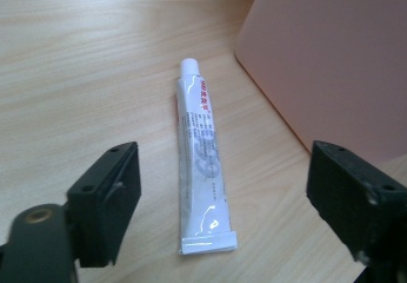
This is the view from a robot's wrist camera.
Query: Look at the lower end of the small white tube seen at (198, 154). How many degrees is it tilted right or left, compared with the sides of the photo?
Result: 6 deg right
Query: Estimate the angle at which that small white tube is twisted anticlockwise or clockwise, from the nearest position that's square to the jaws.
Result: 7 deg anticlockwise
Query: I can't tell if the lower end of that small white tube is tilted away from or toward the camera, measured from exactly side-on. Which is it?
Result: Toward
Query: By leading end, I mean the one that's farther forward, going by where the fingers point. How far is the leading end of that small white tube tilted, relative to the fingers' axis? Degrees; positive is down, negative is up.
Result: -53
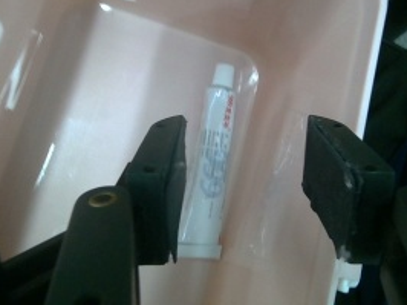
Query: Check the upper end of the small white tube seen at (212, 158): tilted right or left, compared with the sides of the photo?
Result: Right
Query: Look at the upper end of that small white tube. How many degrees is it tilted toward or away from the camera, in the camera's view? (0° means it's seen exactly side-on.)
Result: 2 deg away
